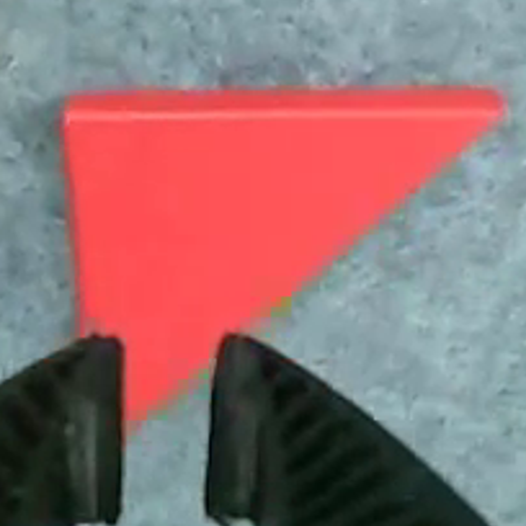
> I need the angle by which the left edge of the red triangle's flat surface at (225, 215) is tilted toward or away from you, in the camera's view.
0°
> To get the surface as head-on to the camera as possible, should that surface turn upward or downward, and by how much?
turn it 29° up
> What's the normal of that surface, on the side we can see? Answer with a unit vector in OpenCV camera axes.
[0.02, 0.52, -0.85]
